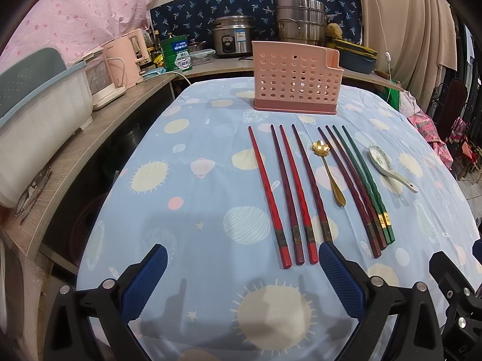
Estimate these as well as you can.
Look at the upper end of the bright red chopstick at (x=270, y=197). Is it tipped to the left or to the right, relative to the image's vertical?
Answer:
to the left
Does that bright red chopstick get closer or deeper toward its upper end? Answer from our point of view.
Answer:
deeper
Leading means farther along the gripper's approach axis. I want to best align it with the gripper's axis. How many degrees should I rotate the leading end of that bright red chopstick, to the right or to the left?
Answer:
turn it 8 deg to the right
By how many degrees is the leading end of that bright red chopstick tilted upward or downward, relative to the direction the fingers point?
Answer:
33 deg upward
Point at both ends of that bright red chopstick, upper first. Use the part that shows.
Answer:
(x=249, y=126) and (x=288, y=268)
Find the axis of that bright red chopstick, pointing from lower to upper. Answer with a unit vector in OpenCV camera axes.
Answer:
[-0.12, -0.72, 0.69]
